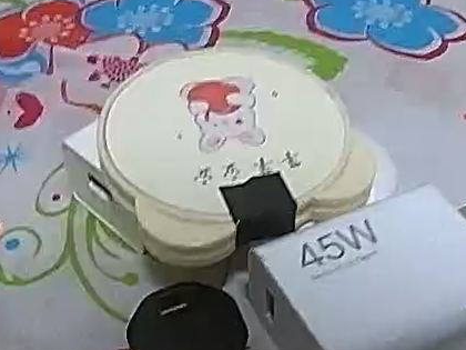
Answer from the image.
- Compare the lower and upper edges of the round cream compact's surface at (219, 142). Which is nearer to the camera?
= The lower edge
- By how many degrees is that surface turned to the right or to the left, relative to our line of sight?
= 2° to the right
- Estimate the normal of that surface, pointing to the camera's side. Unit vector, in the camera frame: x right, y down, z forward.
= (0.03, -0.68, -0.73)
